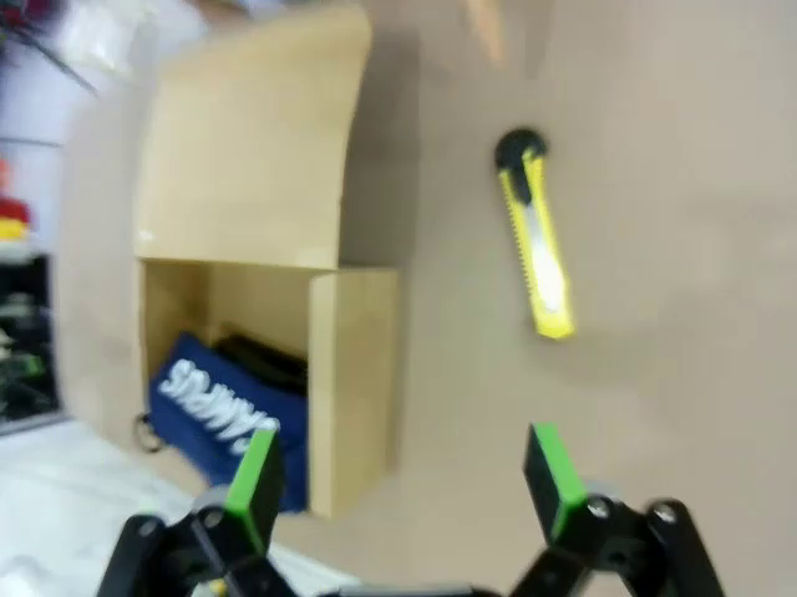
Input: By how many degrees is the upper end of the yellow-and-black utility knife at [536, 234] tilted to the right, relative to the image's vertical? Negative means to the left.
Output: -12
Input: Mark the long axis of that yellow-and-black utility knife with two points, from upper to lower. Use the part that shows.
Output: [511, 130] and [555, 339]
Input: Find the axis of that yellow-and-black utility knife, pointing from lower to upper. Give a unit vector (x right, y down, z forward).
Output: x=-0.20, y=-0.98, z=-0.03
